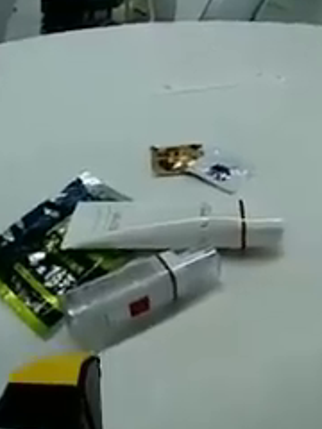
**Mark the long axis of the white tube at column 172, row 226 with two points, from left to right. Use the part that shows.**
column 63, row 224 and column 283, row 226

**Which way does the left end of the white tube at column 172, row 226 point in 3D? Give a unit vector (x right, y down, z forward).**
x=-0.98, y=0.00, z=0.19

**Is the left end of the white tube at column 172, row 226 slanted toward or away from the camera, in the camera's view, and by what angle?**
10 degrees away from the camera

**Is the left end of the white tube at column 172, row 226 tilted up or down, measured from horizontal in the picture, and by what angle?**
0 degrees

